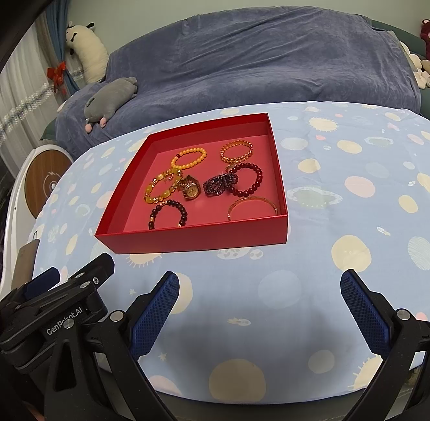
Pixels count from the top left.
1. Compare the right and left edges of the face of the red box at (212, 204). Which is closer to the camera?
Right
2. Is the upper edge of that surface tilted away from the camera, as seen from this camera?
Yes
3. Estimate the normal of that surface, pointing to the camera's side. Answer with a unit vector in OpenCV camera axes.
(-0.26, -0.62, -0.74)
